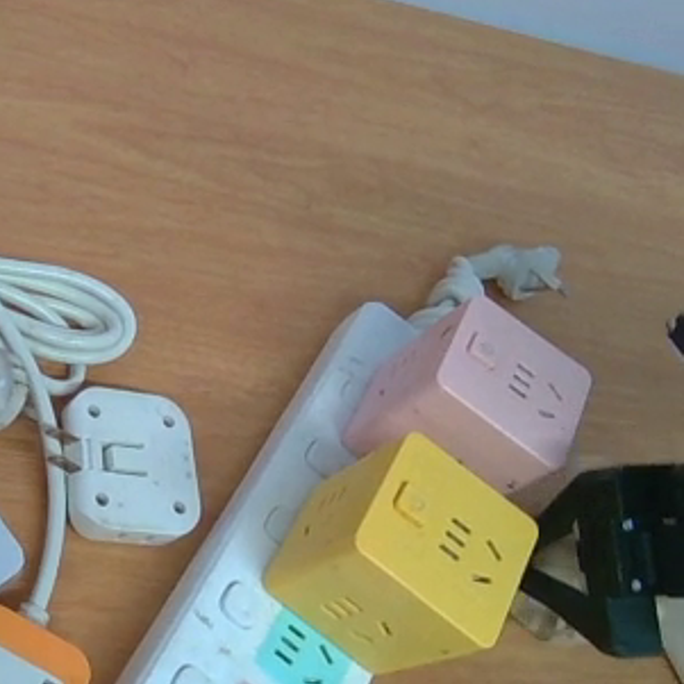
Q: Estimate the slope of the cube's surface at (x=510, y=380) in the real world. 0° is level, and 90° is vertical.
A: 0°
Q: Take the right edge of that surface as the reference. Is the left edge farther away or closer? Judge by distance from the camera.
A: closer
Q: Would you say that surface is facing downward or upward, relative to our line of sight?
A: up
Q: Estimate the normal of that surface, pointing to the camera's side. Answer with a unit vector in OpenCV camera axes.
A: x=0.56, y=-0.49, z=-0.66
